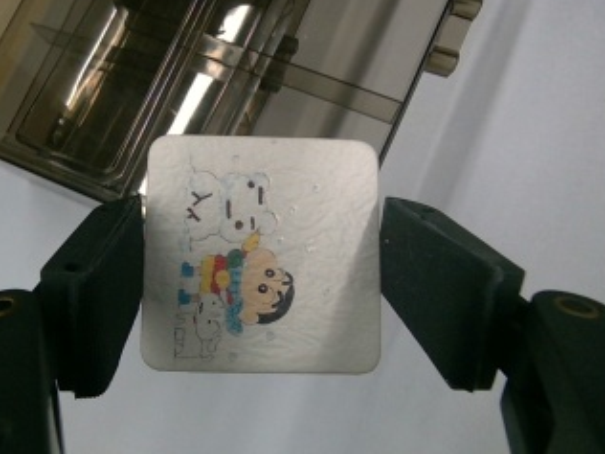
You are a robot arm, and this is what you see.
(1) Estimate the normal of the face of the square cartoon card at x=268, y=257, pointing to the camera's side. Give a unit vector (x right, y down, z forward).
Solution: (0.15, -0.08, -0.99)
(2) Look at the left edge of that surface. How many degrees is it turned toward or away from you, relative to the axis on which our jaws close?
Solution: away from me by 1 degree
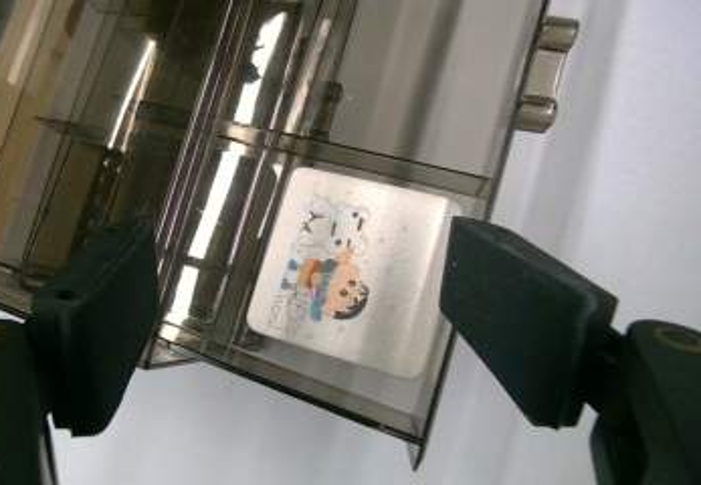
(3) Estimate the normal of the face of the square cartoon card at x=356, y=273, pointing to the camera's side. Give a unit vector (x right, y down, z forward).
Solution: (-0.08, -0.19, -0.98)
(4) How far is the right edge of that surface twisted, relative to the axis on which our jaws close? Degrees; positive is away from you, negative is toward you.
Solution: -15
